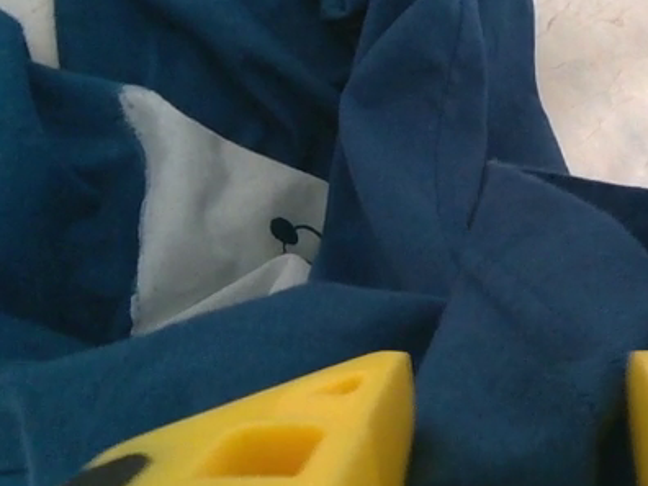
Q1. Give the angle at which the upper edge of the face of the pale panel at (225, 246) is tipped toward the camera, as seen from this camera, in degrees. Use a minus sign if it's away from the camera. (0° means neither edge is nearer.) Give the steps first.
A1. Normal (right, down, forward): (0.55, -0.17, -0.82)
Result: -11

